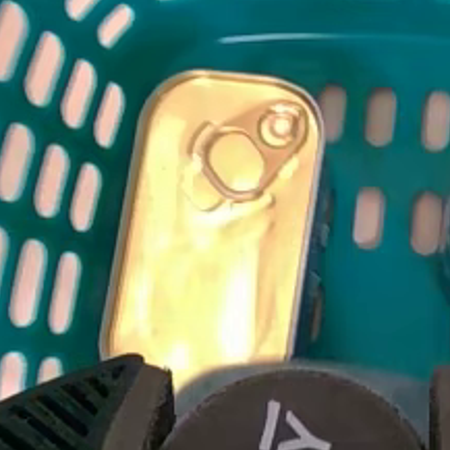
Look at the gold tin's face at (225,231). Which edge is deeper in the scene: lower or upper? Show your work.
Normal (right, down, forward): [-0.20, -0.23, -0.95]
Result: upper
